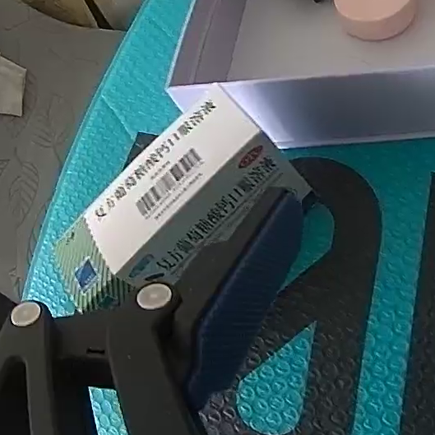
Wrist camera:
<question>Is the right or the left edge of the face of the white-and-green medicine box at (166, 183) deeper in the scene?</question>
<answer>The left edge</answer>
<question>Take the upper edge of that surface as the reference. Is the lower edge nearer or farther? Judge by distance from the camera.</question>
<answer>Nearer</answer>
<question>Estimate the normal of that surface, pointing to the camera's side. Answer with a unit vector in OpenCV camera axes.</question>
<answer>[-0.47, -0.36, -0.81]</answer>
